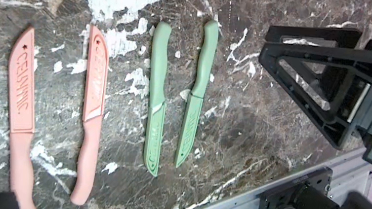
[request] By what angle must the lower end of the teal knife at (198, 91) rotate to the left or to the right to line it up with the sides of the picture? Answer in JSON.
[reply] {"turn": "right", "degrees": 14}
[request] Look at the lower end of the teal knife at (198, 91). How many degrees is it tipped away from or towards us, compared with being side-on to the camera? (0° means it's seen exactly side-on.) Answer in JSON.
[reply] {"direction": "away", "degrees": 17}
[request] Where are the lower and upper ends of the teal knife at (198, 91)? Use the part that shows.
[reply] (179, 167) and (215, 21)
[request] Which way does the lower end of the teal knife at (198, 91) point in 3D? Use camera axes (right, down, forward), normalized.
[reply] (-0.24, 0.92, 0.31)
